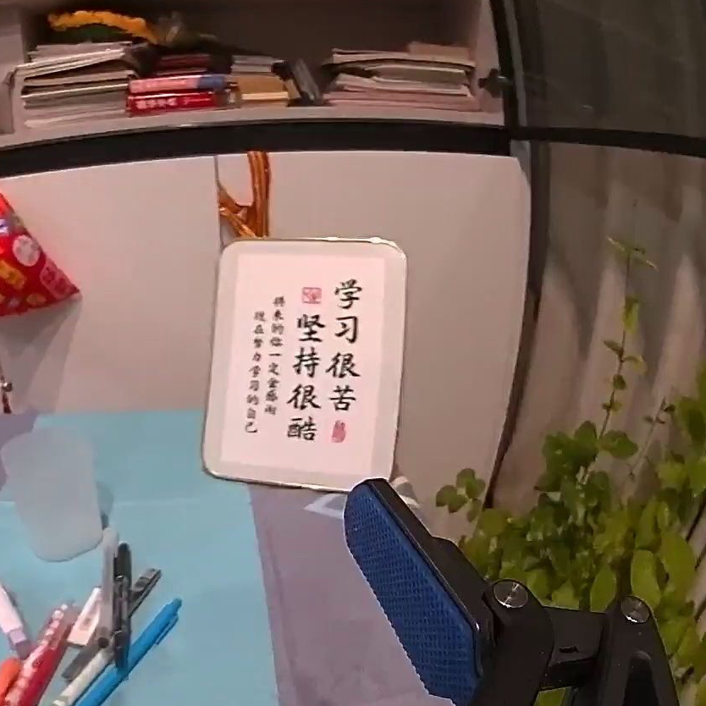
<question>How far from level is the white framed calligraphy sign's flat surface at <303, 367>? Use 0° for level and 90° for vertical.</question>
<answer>65 degrees</answer>
